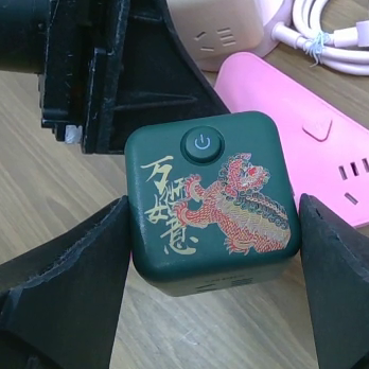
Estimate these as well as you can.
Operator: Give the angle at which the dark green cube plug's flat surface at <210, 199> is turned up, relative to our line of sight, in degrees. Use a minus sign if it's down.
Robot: 18
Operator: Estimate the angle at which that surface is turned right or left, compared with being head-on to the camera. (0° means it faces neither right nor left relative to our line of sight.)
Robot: 0°.
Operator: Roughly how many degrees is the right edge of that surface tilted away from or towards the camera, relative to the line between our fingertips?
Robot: 3° away from the camera.
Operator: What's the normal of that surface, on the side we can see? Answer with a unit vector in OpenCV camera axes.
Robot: (-0.06, -0.34, -0.94)
